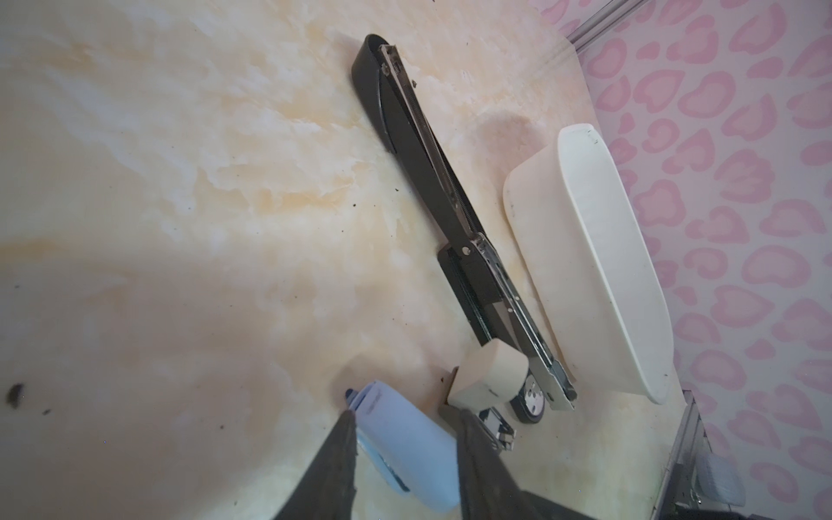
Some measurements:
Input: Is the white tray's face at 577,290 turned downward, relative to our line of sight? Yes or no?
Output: Yes
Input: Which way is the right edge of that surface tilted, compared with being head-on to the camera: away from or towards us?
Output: Towards us
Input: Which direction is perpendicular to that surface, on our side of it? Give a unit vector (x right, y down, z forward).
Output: (-0.76, 0.37, -0.53)
